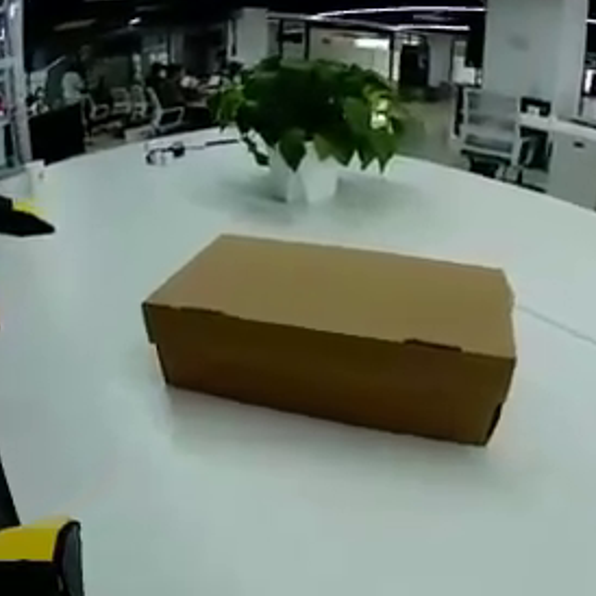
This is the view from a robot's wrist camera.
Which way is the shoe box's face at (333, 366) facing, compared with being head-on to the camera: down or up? Down.
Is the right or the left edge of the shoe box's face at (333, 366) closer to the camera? Right.
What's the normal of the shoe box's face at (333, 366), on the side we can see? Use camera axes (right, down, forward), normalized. [-0.32, 0.49, -0.81]
